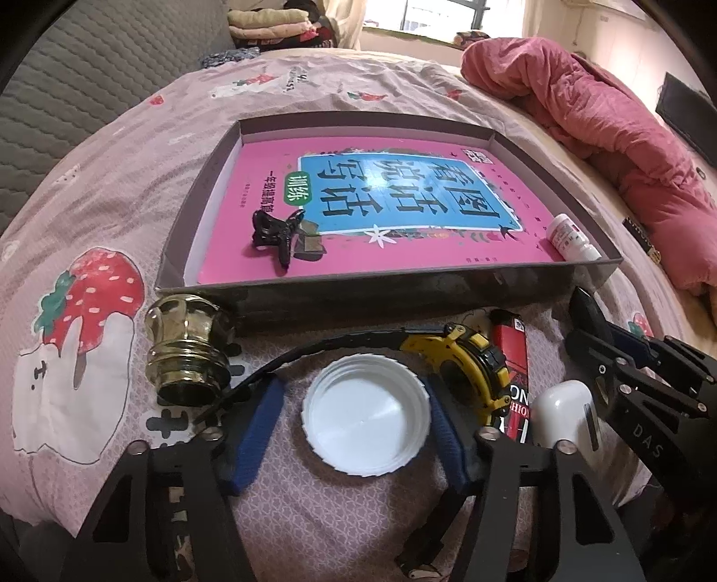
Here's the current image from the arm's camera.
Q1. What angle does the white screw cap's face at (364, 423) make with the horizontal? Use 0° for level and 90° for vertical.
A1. 2 deg.

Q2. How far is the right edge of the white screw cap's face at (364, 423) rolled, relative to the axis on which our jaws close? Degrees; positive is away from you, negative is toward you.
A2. 2

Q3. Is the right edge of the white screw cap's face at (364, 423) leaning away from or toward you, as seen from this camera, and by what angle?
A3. Away by 5 deg.

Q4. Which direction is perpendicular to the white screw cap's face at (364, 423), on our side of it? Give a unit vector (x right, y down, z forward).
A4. (0.06, -0.56, -0.83)

